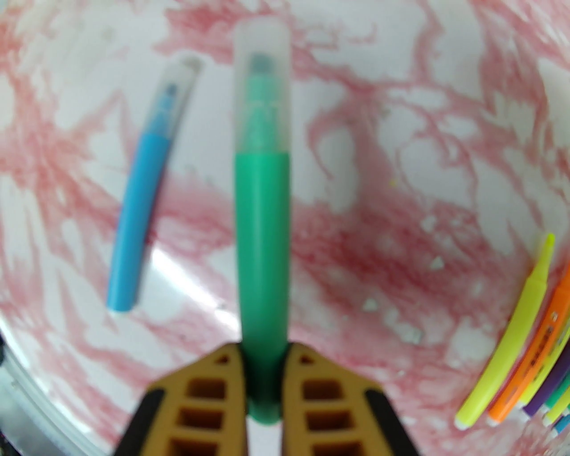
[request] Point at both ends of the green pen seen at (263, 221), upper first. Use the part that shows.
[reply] (262, 17) and (265, 424)
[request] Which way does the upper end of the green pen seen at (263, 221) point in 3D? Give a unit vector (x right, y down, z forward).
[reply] [0.01, -0.98, -0.20]
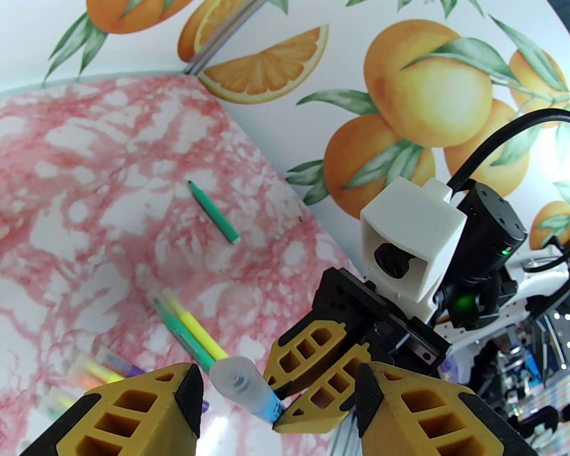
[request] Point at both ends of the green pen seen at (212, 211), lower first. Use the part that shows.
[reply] (237, 242) and (188, 181)
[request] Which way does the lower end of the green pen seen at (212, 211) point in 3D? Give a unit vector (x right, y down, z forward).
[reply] [0.63, 0.77, 0.06]
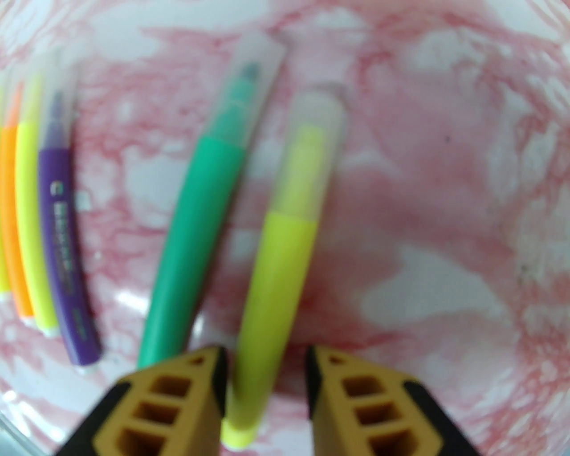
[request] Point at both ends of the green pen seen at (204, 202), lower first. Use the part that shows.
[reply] (155, 373) and (271, 36)
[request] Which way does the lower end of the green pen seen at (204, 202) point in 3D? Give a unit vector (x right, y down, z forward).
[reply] [-0.33, 0.95, 0.00]
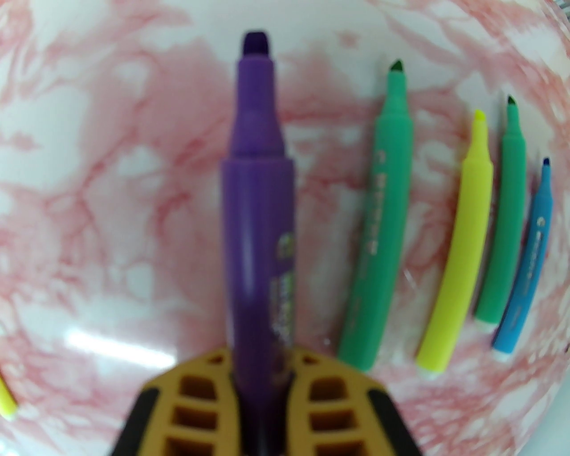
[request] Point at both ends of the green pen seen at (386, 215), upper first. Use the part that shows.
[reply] (394, 59) and (353, 368)
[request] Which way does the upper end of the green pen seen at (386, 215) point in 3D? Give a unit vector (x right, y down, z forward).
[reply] [0.14, -0.99, -0.06]
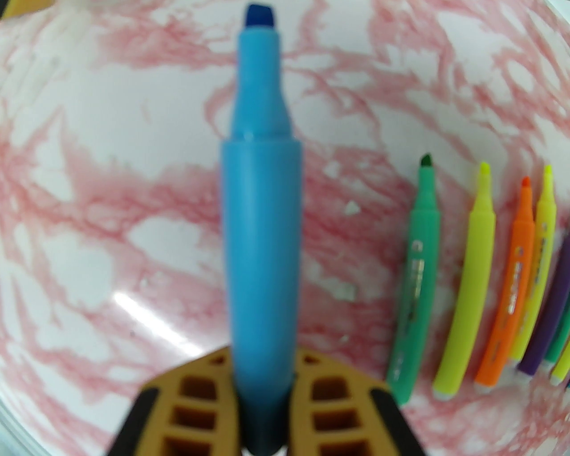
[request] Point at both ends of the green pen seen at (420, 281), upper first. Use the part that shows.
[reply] (425, 154) and (393, 404)
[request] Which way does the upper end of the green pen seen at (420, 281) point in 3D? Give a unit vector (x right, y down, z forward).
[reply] [0.09, -1.00, 0.04]
